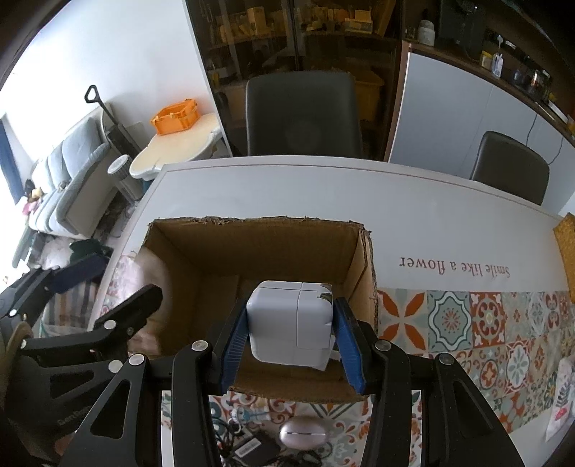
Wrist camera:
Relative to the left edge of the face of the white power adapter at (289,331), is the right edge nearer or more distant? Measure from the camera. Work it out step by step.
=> Normal (right, down, forward): (-0.16, 0.02, -0.99)
Result: nearer
